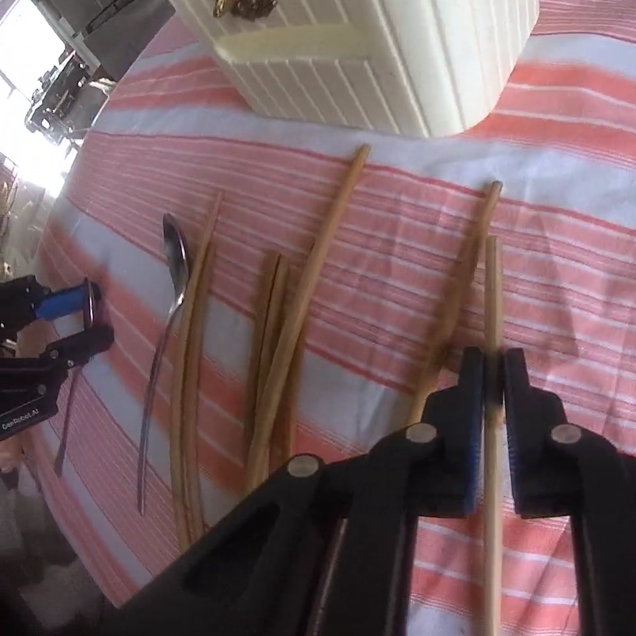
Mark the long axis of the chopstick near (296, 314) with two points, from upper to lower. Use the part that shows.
(367, 145) and (251, 489)
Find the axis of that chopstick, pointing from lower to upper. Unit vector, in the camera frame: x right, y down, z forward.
x=0.34, y=-0.94, z=0.03
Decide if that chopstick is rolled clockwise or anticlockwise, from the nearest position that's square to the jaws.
Clockwise
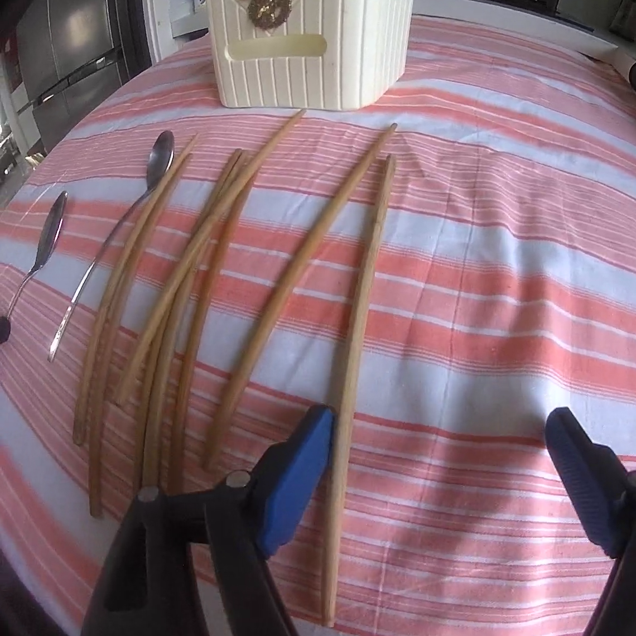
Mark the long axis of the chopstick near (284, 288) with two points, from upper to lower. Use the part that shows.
(394, 124) and (205, 468)
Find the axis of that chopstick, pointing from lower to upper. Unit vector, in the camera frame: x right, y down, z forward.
x=0.40, y=-0.83, z=0.39
